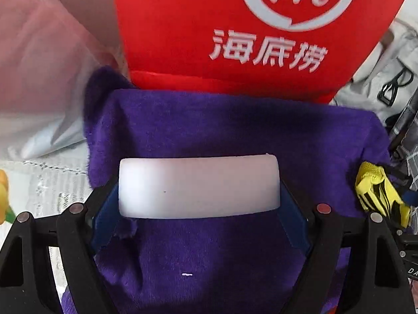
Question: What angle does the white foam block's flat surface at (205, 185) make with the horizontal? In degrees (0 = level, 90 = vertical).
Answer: 11 degrees

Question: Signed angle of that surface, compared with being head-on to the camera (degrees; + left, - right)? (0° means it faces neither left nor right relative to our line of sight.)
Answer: -3

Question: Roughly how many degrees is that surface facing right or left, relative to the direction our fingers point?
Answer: Right by 1 degree

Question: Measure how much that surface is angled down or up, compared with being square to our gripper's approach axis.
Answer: Up by 37 degrees

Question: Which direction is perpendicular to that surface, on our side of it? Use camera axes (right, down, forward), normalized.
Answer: (0.08, -0.16, -0.98)

